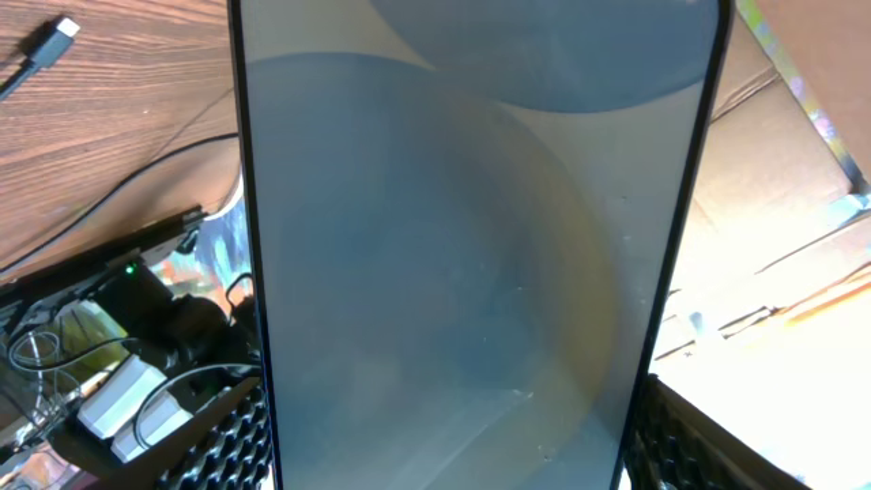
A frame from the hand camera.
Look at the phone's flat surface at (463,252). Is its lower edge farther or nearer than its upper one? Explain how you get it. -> Normal (right, down, forward): (-0.03, 0.29, -0.96)
Result: Farther.
